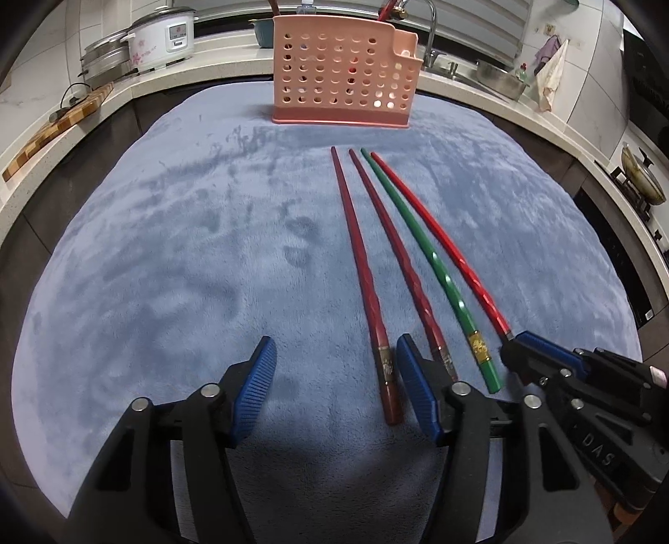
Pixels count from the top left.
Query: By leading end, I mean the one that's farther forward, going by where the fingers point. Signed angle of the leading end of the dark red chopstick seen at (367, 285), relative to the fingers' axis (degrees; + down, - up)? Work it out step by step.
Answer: Ends: upper (332, 146); lower (395, 424)
Axis, lower to upper (right, down, forward): (-0.12, -0.81, 0.57)
Fingers: (-0.01, -0.27, 0.96)
Result: -40
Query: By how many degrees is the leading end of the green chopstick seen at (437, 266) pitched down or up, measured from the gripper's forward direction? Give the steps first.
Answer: Ends: upper (361, 148); lower (497, 392)
Axis, lower to upper (right, down, forward): (-0.27, -0.81, 0.53)
Fingers: (-0.01, -0.27, 0.96)
Result: 41 degrees up
